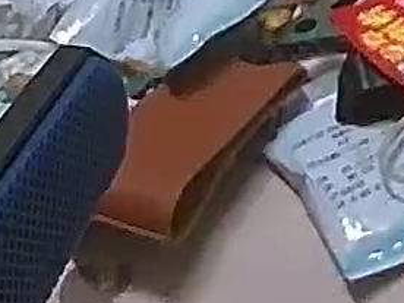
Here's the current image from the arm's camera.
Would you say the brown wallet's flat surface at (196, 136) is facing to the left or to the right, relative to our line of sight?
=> to the left
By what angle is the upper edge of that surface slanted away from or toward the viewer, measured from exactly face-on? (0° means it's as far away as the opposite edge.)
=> 51° away from the viewer
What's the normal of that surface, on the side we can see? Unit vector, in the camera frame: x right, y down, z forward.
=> [-0.17, -0.75, -0.64]
